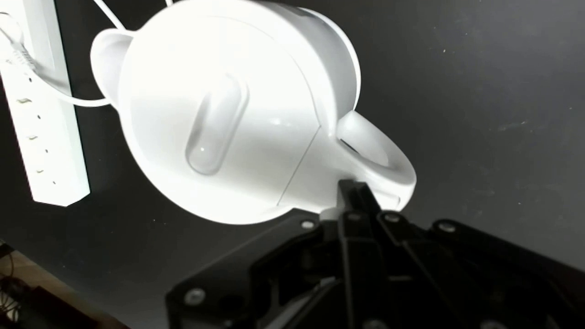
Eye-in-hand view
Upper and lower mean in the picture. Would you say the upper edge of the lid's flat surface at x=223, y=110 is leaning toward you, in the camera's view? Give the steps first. Normal (right, down, forward): (-0.11, 0.30, -0.95)
Result: yes
